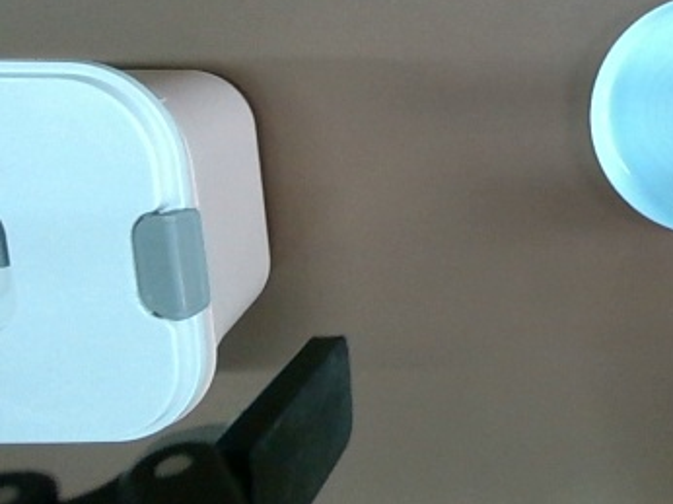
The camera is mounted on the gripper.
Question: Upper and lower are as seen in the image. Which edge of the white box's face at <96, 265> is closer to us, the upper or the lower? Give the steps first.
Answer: Normal (right, down, forward): (-0.34, 0.37, -0.86)
Result: The upper edge.

